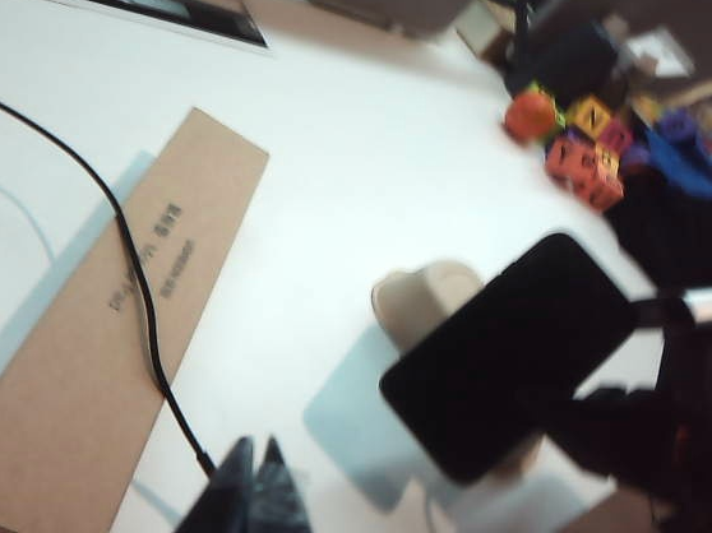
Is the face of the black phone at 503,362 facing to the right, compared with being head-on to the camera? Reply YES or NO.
YES

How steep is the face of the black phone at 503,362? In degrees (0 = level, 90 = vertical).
38 deg

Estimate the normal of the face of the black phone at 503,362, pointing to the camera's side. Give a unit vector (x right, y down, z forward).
(0.13, -0.25, -0.96)

